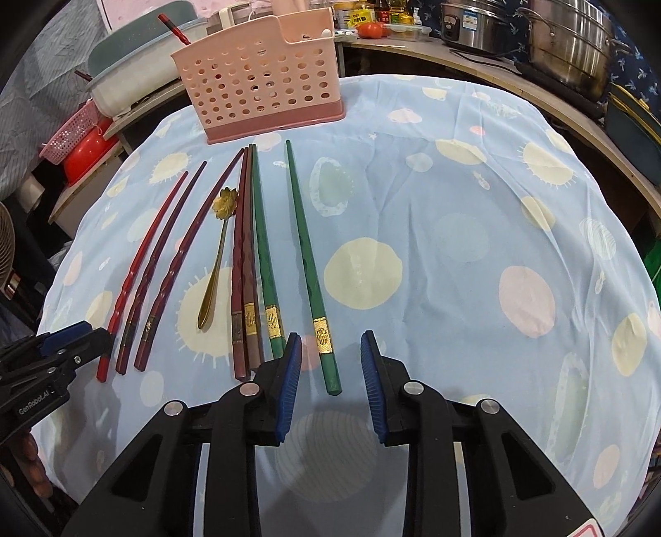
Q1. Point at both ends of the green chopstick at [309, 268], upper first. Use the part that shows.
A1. [287, 140] and [335, 395]

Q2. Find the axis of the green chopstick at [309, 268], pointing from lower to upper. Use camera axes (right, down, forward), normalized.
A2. (-0.20, -0.80, 0.56)

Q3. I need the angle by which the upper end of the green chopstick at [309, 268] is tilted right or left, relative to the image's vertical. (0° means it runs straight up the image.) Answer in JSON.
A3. {"direction": "left", "degrees": 11}

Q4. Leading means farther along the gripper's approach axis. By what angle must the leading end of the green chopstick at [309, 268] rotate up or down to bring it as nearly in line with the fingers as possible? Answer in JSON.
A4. {"turn": "down", "degrees": 42}

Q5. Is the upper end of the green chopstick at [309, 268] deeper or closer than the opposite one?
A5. Deeper

